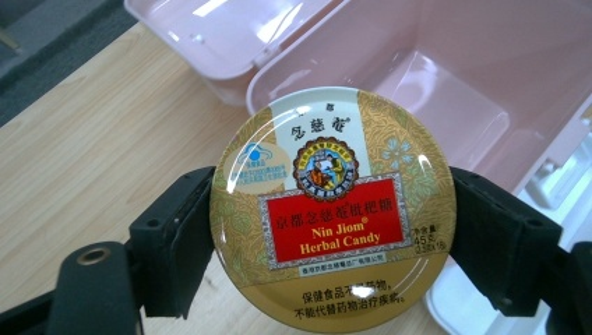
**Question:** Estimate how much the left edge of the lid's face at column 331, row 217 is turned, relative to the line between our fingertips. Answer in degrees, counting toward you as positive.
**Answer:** -1

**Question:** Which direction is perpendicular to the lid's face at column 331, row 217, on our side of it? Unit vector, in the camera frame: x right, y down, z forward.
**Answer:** x=-0.02, y=-0.05, z=-1.00

